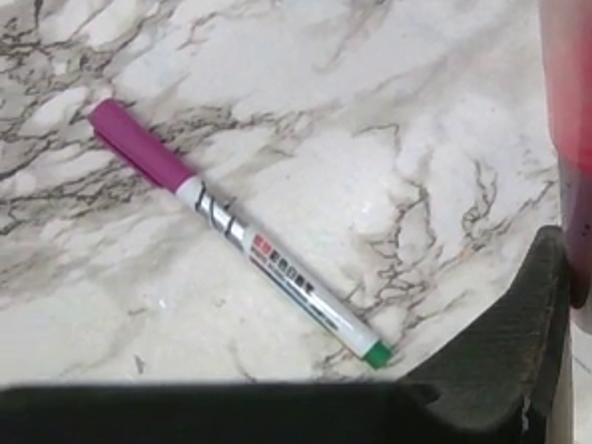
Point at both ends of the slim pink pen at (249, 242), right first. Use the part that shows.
(387, 361) and (95, 108)
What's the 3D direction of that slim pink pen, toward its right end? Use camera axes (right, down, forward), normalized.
[0.71, 0.67, -0.19]
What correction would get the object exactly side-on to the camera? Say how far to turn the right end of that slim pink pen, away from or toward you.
Turn it 13 deg away from me.
